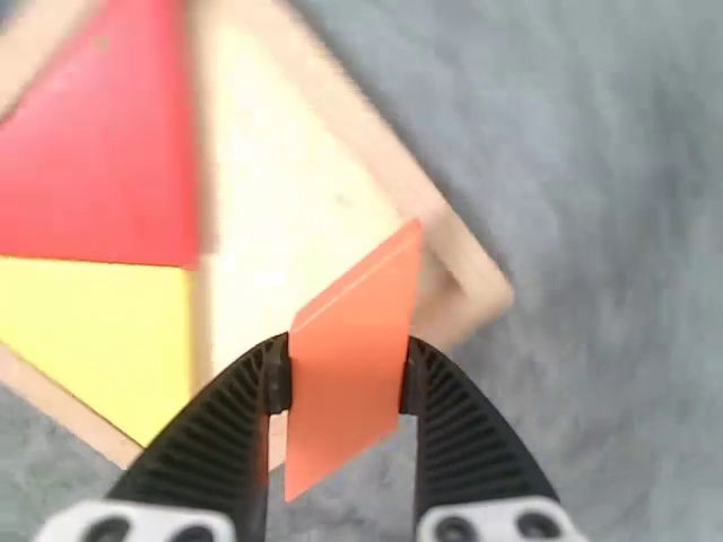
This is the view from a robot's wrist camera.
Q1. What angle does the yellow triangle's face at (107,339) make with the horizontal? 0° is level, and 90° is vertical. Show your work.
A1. Normal (right, down, forward): (0.16, 0.37, -0.92)
Up: (0.14, 0.37, -0.92)
Result: 1°

